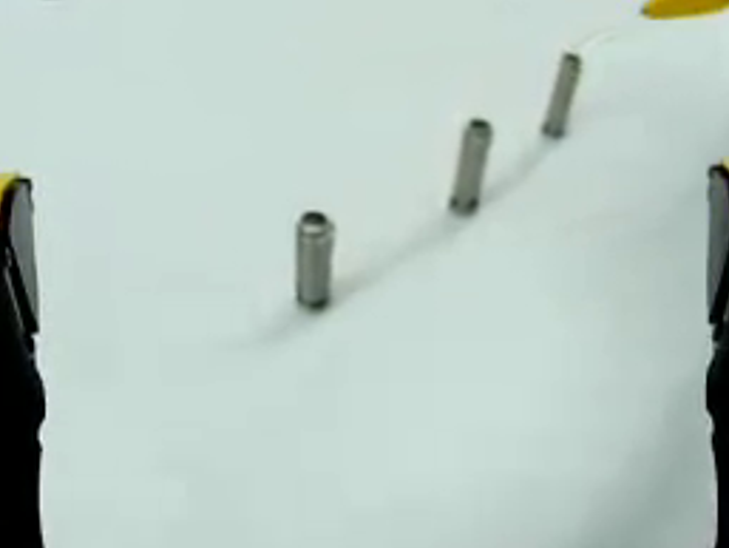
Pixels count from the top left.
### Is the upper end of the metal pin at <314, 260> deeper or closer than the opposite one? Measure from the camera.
closer

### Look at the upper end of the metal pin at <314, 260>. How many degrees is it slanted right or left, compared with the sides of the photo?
right by 2°

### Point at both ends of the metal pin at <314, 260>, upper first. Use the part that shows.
<316, 211> and <312, 308>

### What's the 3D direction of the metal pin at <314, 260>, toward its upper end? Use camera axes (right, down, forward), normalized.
(0.07, -0.62, -0.78)

